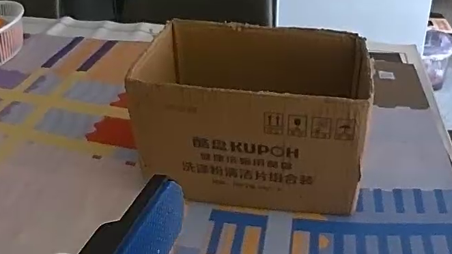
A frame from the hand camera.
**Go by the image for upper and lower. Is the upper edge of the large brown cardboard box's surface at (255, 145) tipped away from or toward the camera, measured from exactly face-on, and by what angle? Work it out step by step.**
Normal (right, down, forward): (-0.23, 0.60, -0.77)
Result: 40° toward the camera

